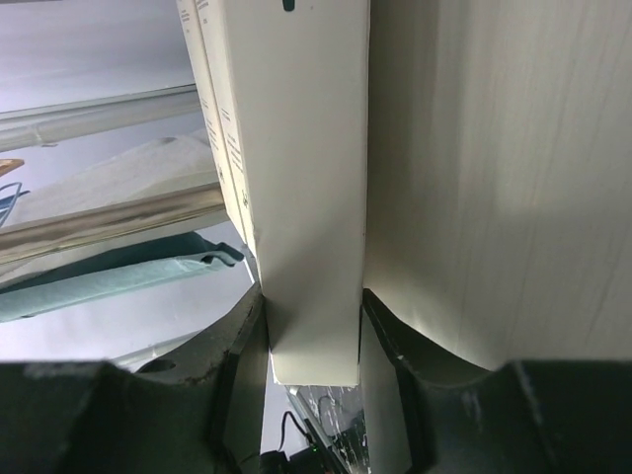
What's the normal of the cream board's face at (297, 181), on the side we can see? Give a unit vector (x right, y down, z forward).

(-0.07, 0.49, -0.87)

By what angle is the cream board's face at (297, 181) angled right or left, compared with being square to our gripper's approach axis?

4 degrees left

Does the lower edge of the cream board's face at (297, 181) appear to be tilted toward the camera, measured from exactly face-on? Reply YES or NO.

NO

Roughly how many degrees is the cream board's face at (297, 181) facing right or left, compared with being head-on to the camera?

7 degrees left

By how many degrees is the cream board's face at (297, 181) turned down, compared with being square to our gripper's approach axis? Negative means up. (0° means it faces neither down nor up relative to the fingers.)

-20

